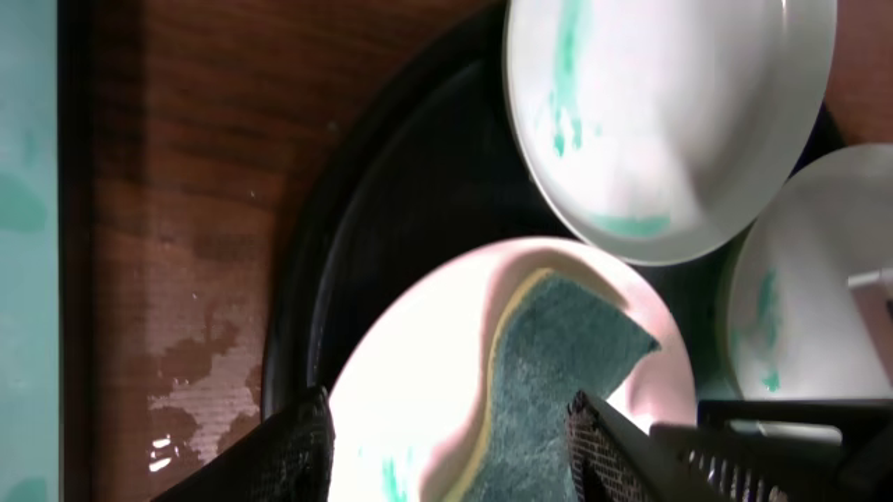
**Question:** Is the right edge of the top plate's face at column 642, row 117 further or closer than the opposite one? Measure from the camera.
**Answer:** Further.

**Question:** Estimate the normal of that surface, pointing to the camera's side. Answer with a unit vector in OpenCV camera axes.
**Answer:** x=0.39, y=0.18, z=-0.90

